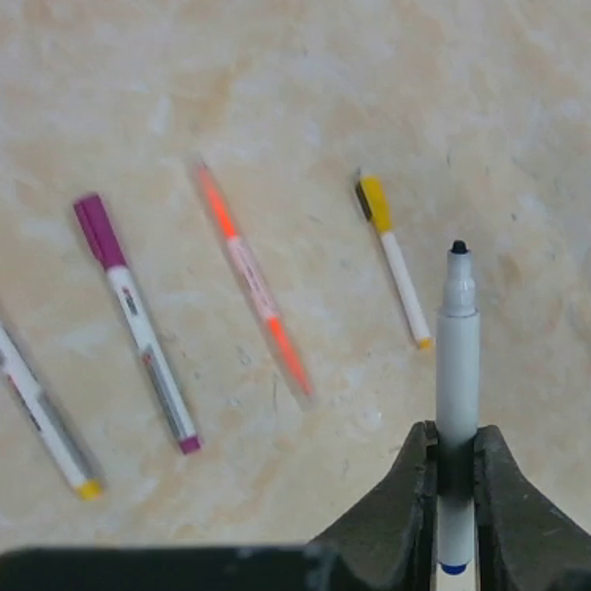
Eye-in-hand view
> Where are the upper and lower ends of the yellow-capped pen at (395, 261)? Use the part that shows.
(363, 171) and (426, 348)
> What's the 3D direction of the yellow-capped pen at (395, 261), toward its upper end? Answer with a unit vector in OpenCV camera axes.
x=-0.31, y=-0.93, z=0.21
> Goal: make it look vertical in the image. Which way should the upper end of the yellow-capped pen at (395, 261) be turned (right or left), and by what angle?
Turn it right by 20 deg.
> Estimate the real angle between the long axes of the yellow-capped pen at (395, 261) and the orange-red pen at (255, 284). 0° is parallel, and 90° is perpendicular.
6 deg.
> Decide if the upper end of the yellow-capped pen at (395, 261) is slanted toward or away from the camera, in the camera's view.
Away from the camera.
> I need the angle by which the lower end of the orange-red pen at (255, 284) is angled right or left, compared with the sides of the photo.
Right by 26 deg.
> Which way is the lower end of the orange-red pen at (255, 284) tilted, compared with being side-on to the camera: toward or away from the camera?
Toward the camera.
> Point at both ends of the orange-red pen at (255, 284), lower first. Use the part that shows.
(309, 396) and (196, 163)
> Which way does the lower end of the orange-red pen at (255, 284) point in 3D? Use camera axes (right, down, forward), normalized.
x=0.41, y=0.89, z=-0.21
